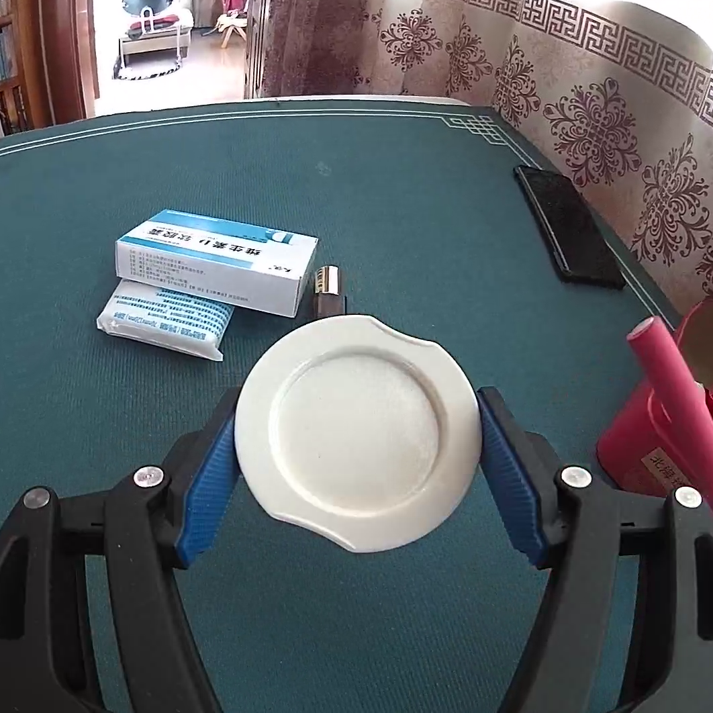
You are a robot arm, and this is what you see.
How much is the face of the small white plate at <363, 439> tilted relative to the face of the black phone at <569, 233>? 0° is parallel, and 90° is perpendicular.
13 deg.

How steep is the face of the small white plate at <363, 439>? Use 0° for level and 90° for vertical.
14 deg.

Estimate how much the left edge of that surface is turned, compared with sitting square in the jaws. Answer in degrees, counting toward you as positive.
2

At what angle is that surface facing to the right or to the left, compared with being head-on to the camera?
Right by 4 deg.

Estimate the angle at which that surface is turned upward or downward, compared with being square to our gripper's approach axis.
Up by 44 deg.

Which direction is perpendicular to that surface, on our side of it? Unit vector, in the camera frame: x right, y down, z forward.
x=0.05, y=-0.33, z=-0.94

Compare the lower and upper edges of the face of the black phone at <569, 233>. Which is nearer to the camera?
Lower.

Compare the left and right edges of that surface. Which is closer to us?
Left.

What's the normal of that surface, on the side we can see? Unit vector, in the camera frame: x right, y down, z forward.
x=0.15, y=-0.50, z=-0.85

